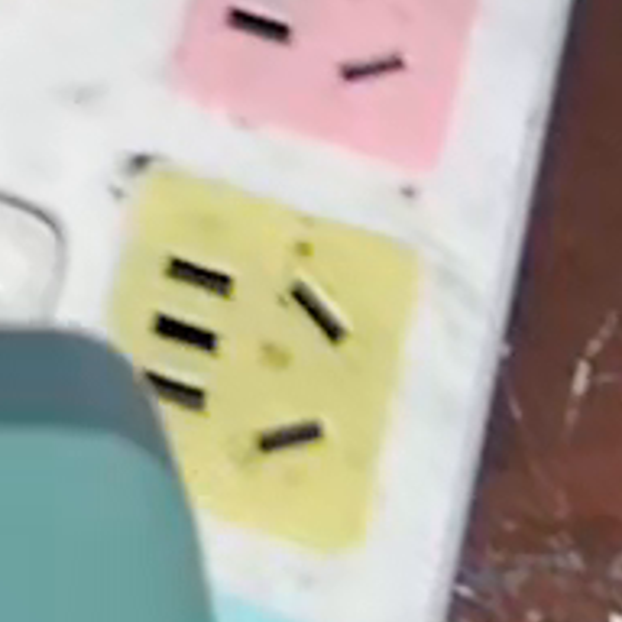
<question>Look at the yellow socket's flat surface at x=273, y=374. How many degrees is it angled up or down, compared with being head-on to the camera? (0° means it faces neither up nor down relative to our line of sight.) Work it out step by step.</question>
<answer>Normal (right, down, forward): [0.13, -0.01, -0.99]
Result: 1° down</answer>
